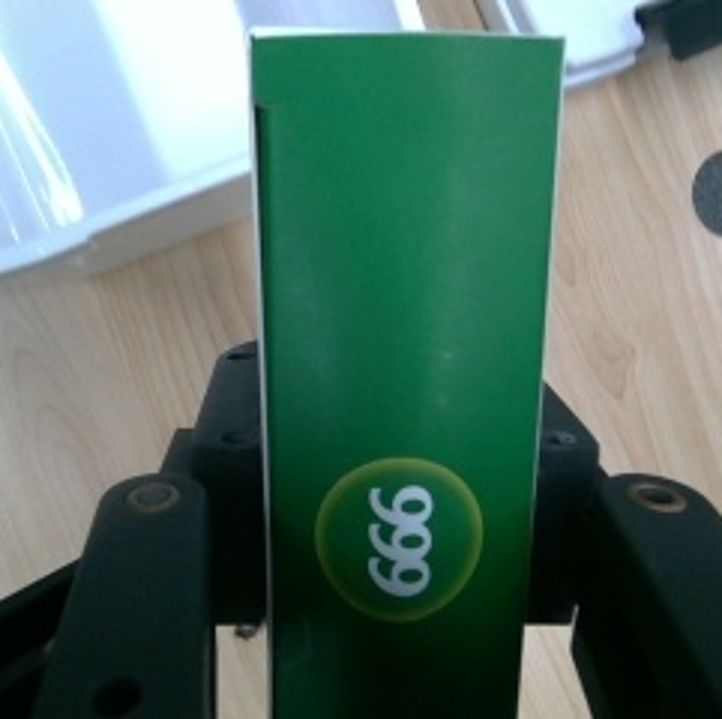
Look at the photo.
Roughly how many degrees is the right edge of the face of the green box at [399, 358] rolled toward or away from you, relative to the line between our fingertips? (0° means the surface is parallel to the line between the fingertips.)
toward by 1°

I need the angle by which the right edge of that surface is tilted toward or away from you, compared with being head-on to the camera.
away by 7°

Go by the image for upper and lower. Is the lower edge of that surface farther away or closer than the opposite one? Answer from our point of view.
farther away

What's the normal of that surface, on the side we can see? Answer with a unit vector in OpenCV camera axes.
(0.06, 0.23, -0.97)

